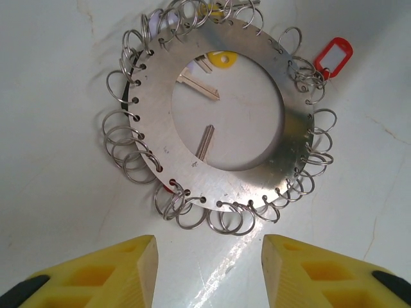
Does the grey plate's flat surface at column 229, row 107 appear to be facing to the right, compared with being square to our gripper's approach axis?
yes
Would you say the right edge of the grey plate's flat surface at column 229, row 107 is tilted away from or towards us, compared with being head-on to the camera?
away
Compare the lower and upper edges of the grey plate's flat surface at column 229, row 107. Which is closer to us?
lower
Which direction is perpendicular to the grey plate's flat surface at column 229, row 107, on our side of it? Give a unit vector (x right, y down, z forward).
(0.28, -0.09, -0.96)
